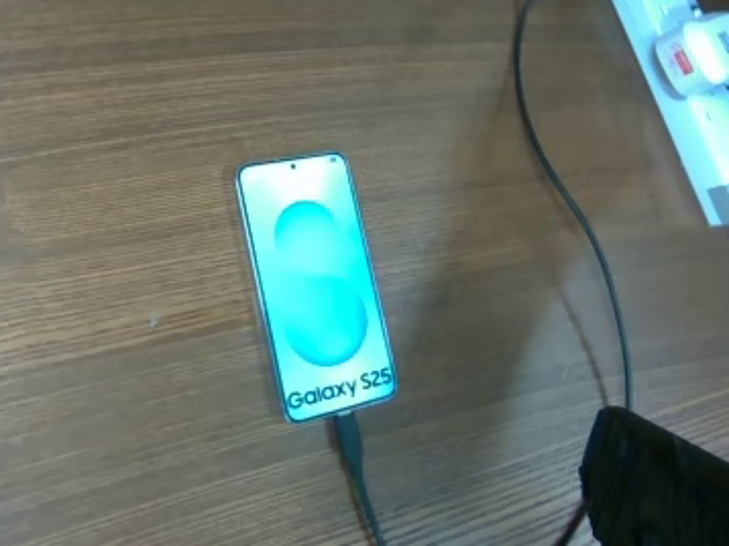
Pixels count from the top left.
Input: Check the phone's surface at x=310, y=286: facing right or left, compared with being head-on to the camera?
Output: right
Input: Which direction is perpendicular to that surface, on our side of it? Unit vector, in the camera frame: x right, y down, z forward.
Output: x=0.42, y=-0.11, z=-0.90
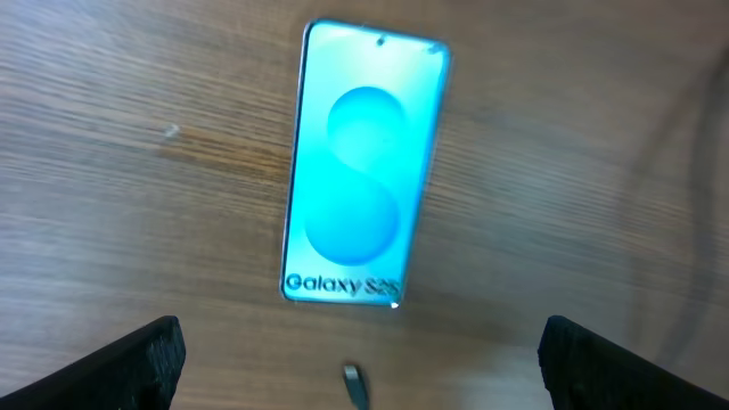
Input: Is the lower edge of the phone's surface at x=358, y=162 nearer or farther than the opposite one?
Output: farther
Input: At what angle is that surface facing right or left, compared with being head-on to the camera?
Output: 8 degrees right
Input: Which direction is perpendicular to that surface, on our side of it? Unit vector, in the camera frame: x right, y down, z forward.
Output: x=0.16, y=0.30, z=-0.94
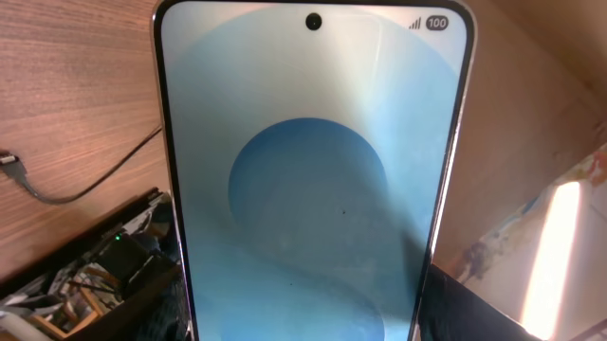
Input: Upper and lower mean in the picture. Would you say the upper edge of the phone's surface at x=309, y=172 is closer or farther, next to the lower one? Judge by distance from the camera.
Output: closer
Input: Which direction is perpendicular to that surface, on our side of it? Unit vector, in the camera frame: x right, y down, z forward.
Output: x=-0.02, y=0.33, z=-0.94
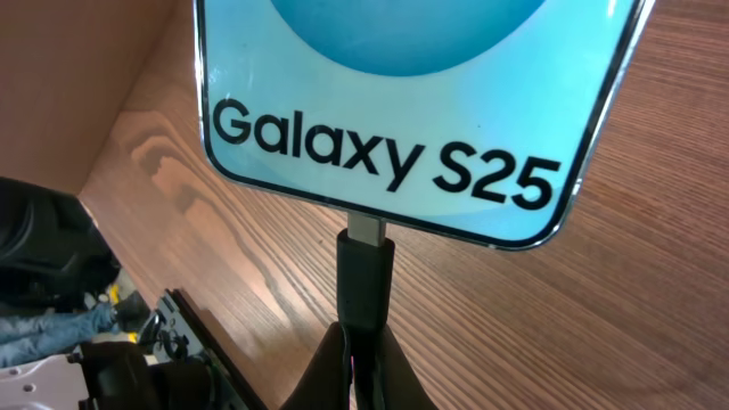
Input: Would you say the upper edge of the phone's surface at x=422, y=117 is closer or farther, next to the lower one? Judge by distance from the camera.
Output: closer
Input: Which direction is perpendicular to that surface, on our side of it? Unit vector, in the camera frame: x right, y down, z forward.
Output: x=-0.26, y=0.37, z=-0.89
